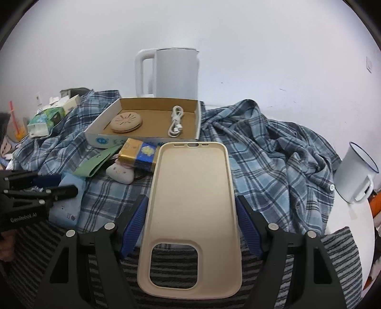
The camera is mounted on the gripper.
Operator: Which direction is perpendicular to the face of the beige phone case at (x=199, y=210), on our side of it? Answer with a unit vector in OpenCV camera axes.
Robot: (-0.03, -0.69, -0.73)
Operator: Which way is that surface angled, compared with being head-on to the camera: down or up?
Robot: up
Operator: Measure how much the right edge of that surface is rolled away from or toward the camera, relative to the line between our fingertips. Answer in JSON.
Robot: {"direction": "toward", "degrees": 2}
